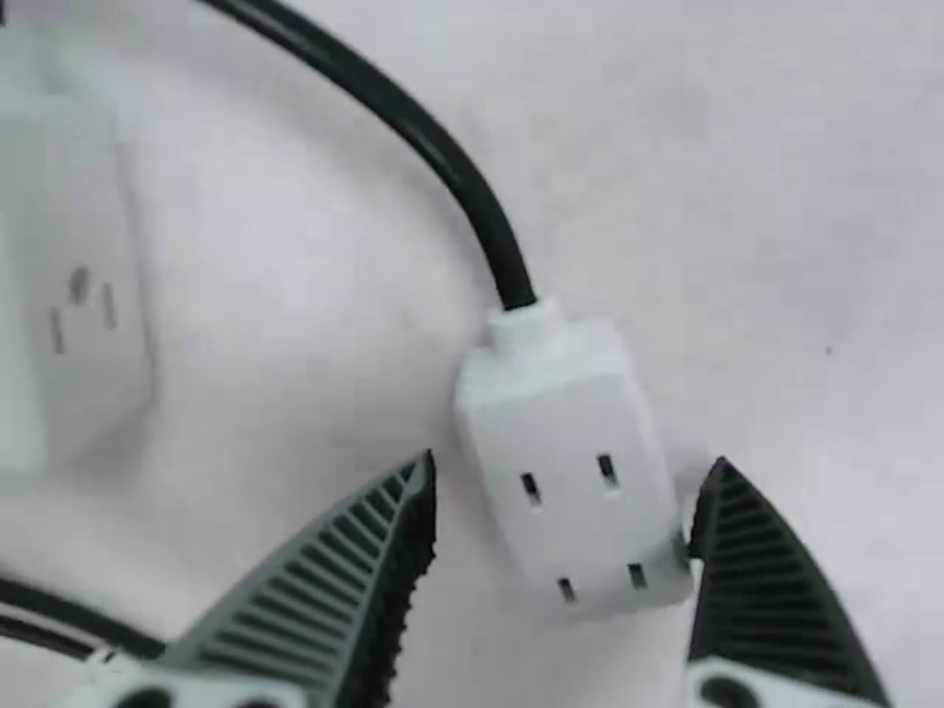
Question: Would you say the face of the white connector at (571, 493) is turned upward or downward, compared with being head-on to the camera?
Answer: down

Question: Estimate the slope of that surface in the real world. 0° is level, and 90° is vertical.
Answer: 4 degrees

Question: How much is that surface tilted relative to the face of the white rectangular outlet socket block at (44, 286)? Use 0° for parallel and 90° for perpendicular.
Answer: 89 degrees

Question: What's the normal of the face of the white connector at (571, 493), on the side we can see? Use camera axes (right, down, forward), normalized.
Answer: (-0.07, 0.35, -0.93)

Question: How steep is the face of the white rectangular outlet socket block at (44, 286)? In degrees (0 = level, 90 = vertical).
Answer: 88 degrees

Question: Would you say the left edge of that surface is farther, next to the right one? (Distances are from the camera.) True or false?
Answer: false

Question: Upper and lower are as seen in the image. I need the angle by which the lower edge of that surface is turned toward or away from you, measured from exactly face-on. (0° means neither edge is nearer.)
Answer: away by 1 degree

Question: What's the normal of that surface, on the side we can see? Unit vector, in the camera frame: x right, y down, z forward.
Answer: (1.00, 0.04, -0.05)

